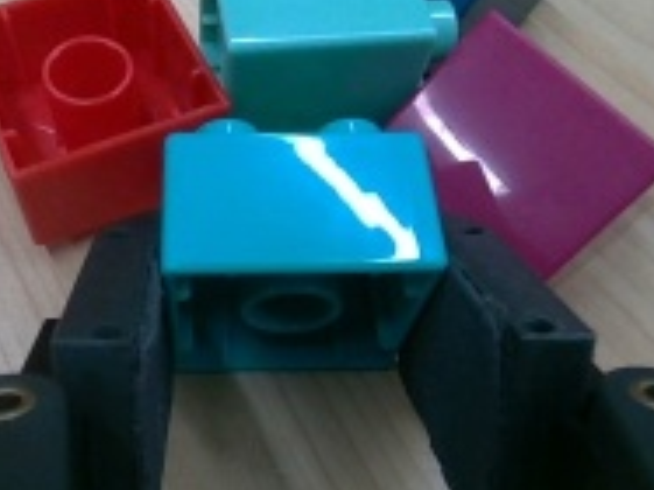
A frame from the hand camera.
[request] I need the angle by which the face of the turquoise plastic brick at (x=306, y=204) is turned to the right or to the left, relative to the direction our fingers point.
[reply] 2 deg to the left.
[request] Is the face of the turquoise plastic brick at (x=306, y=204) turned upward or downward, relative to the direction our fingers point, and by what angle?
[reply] 42 deg upward.
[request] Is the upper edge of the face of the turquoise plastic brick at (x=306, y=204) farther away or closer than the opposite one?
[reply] Farther away.
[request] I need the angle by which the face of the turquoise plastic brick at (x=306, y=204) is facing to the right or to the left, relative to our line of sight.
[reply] 5 deg to the right.
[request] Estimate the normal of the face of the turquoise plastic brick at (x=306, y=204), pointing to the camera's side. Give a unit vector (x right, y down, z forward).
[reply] [0.11, -0.39, -0.91]
